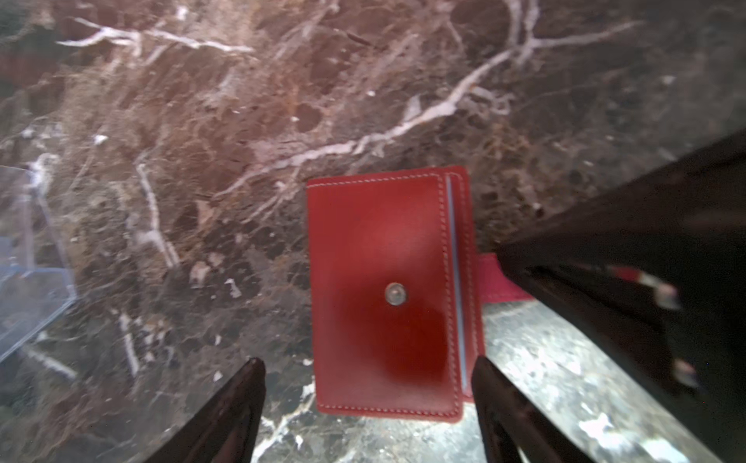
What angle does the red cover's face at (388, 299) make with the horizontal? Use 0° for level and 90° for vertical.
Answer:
0 deg.
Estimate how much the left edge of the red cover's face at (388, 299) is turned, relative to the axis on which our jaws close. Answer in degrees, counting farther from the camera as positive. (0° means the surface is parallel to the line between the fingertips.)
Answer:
13
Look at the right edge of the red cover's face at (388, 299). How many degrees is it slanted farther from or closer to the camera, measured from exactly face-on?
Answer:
8 deg closer.
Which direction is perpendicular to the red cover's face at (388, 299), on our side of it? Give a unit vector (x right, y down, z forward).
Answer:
[-0.19, -0.01, -0.98]
